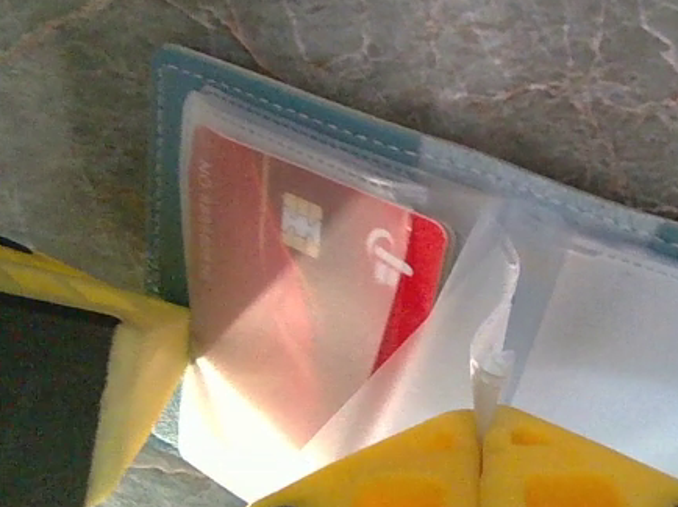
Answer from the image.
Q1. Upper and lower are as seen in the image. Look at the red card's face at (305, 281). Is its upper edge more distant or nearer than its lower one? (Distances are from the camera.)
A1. nearer

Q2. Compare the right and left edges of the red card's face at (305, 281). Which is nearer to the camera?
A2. the right edge

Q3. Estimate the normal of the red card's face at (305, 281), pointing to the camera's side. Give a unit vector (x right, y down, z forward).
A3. [-0.45, 0.35, -0.82]

